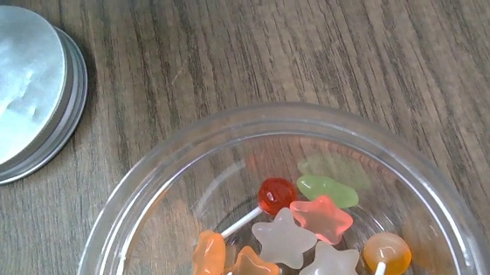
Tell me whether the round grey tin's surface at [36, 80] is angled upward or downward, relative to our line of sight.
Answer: Upward.
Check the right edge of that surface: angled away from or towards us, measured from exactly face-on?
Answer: Towards us.
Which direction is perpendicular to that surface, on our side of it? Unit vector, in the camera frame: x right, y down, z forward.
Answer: x=-0.23, y=-0.38, z=-0.90
